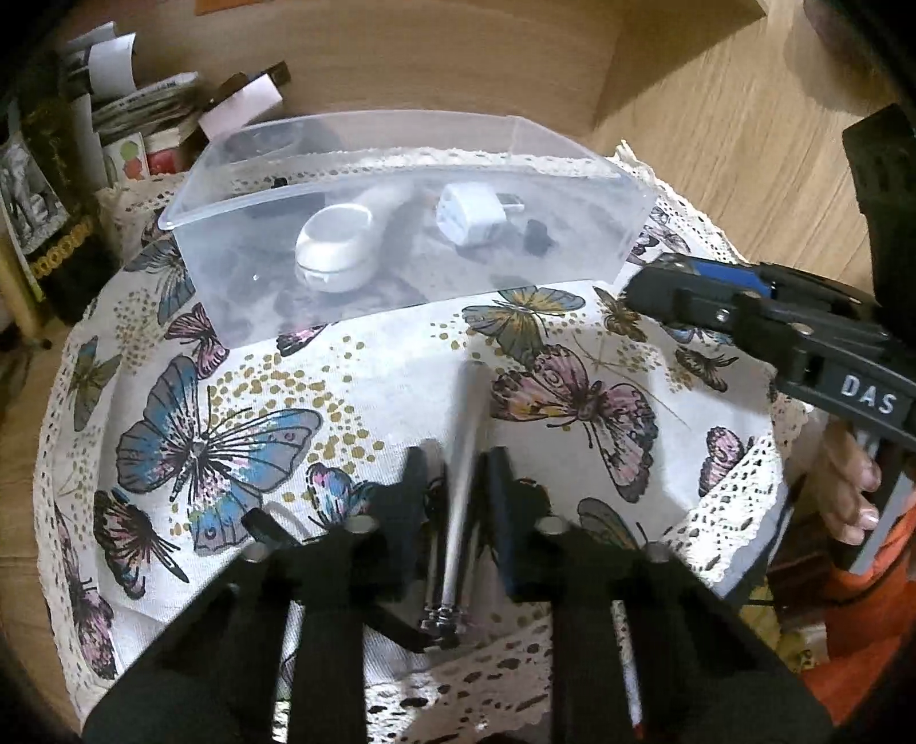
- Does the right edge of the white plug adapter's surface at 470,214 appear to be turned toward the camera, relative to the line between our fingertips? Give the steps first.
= Normal (right, down, forward): x=0.41, y=0.78, z=-0.47
Line between the fingertips: x=1.00, y=0.01, z=0.01
Result: No
